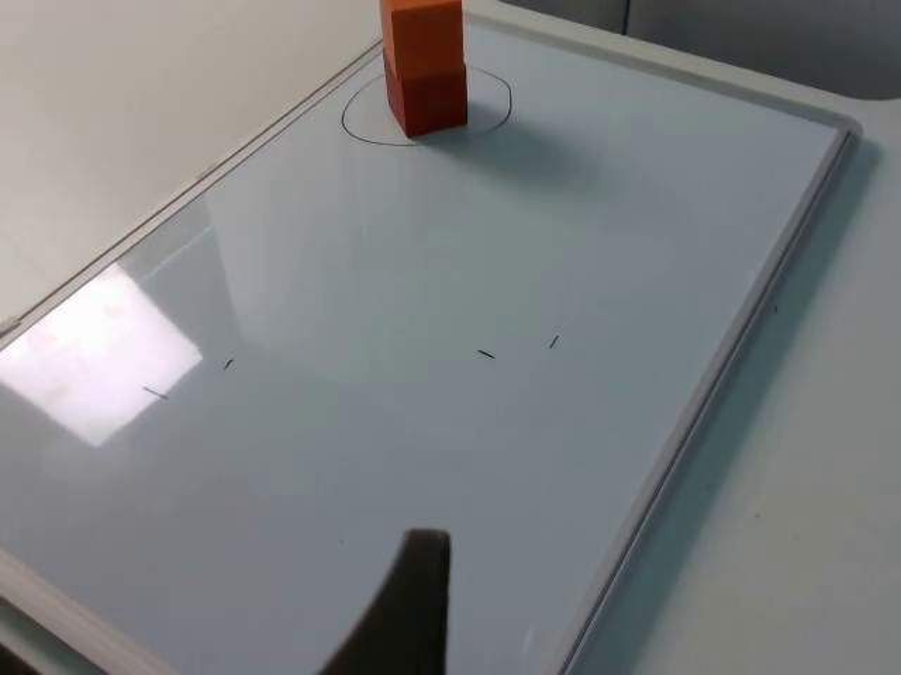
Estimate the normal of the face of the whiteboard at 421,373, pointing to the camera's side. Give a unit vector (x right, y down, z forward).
(-0.02, -0.68, -0.73)
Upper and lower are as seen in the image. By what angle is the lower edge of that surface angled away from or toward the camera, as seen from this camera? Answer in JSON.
{"direction": "toward", "degrees": 41}
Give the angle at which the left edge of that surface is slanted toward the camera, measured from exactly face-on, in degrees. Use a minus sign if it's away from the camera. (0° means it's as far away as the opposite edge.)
-3
